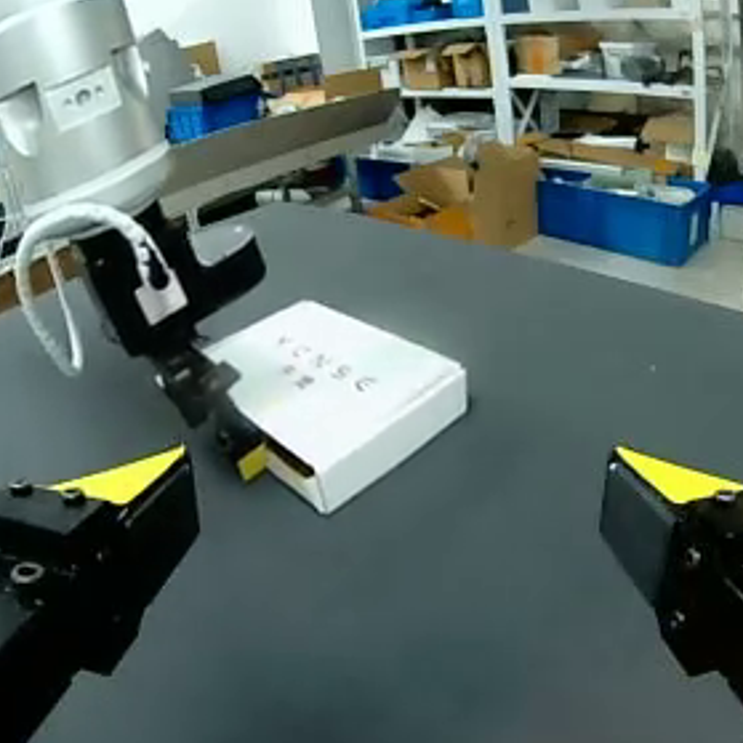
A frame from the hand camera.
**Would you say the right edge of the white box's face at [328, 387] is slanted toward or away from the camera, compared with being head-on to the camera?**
toward the camera

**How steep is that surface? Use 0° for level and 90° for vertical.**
1°

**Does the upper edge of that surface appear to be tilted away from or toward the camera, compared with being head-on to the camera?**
away from the camera

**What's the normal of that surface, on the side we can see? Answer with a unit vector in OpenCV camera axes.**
x=-0.18, y=-0.81, z=-0.56

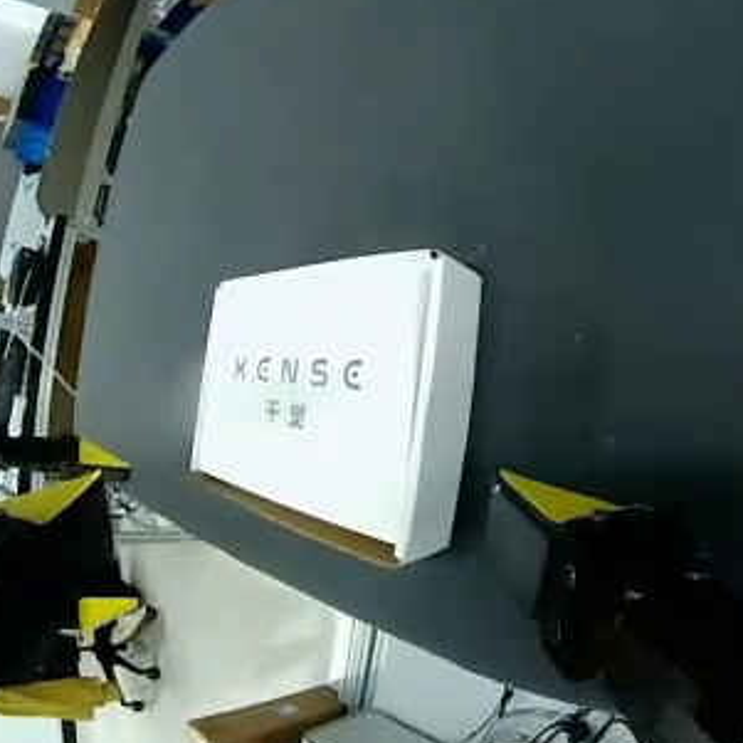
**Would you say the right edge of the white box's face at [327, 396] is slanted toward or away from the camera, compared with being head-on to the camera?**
toward the camera

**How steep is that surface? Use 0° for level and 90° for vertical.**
1°

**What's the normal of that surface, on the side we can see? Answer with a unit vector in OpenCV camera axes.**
x=-0.67, y=-0.10, z=-0.74

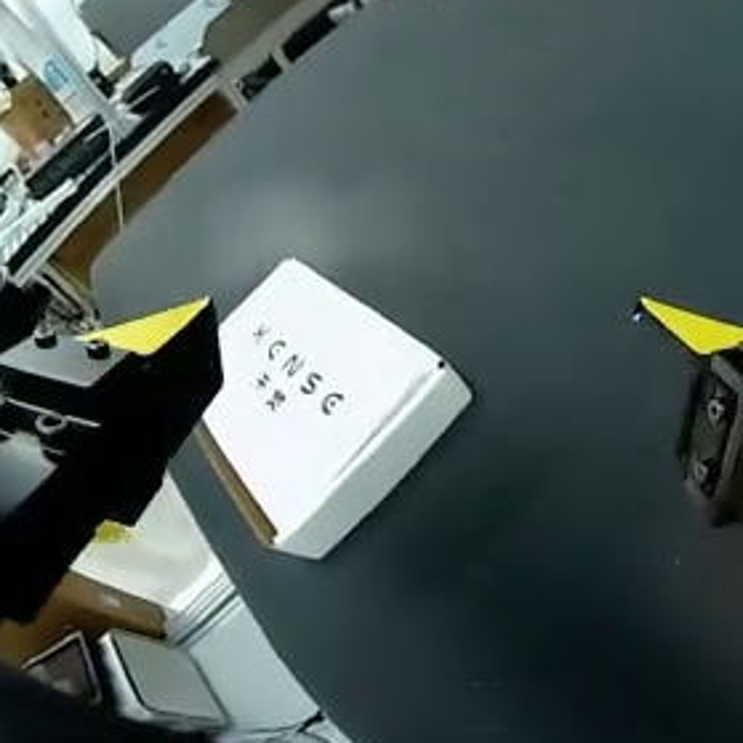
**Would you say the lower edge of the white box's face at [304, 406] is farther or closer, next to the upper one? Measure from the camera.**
closer

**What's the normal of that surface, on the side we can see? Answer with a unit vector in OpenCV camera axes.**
x=-0.53, y=-0.46, z=-0.71

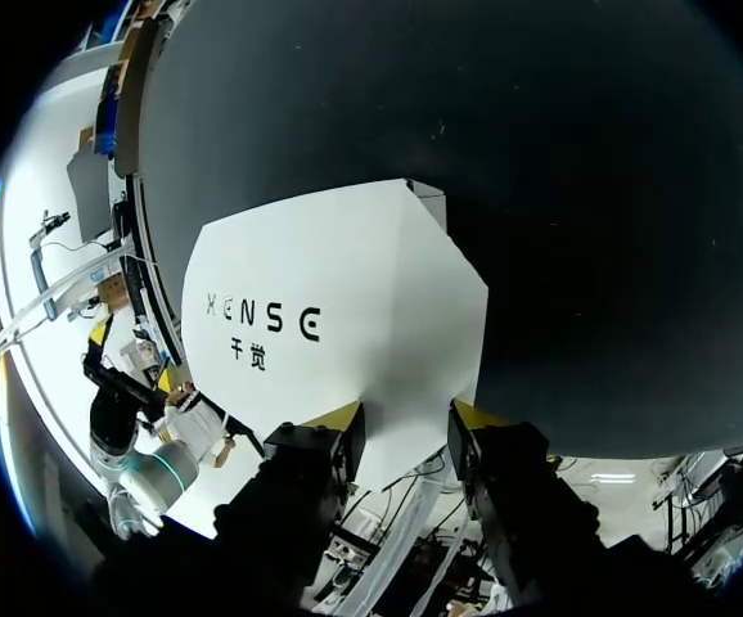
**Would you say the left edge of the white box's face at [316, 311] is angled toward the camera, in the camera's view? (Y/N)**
N

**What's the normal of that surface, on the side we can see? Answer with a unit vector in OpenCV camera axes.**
x=-0.48, y=0.05, z=-0.87

